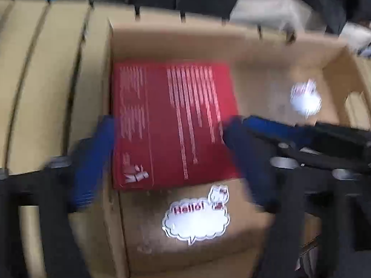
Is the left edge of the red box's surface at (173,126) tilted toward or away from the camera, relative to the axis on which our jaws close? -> Toward.
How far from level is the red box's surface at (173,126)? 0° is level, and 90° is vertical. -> 1 degree.
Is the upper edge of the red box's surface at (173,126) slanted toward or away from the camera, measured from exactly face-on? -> Away.
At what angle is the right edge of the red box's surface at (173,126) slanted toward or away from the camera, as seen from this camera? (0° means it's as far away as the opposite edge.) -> Away by 14 degrees.
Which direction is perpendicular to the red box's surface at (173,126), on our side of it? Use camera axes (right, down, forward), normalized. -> (0.28, -0.21, -0.94)
